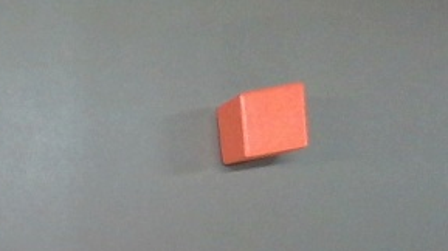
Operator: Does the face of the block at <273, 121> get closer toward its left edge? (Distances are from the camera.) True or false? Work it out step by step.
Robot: Normal (right, down, forward): (0.33, -0.13, -0.93)
Result: True.
